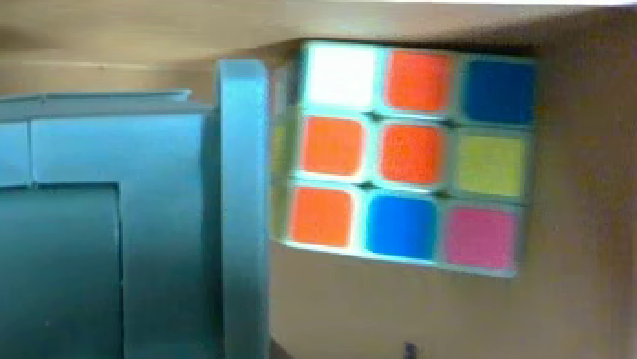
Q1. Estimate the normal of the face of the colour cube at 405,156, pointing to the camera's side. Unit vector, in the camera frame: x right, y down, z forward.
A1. x=0.23, y=0.03, z=-0.97

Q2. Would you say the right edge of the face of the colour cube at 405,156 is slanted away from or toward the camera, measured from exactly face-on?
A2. away

